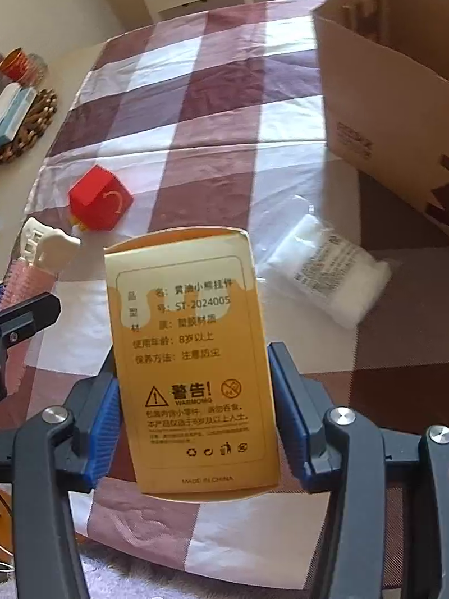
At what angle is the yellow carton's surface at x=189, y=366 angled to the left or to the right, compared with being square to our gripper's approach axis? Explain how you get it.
Normal (right, down, forward): (-0.02, 0.01, -1.00)
Fingers: (-0.08, -0.37, 0.93)
Result: 6 degrees left
